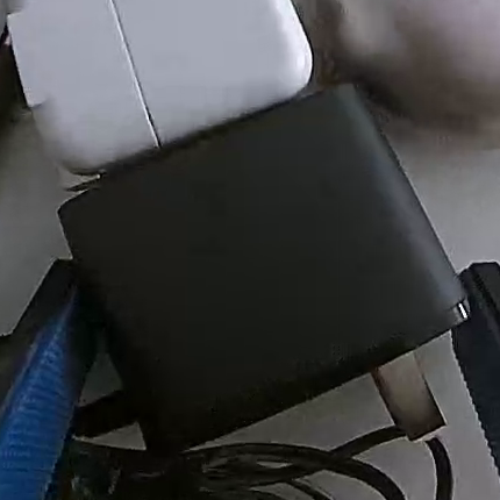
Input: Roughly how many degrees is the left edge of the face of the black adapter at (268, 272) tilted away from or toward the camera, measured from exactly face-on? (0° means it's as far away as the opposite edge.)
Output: 0 deg
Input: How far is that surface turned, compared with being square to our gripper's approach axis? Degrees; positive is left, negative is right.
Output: 0
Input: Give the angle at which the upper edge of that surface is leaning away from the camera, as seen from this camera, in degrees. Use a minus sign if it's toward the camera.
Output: -2
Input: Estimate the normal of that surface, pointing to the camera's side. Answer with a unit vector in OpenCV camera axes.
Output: x=-0.02, y=0.00, z=-1.00
